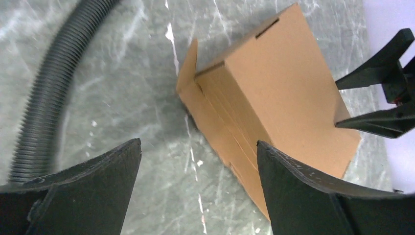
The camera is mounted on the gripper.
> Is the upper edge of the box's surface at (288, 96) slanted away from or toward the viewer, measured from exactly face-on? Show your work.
Normal (right, down, forward): (0.56, -0.08, -0.83)
Result: away
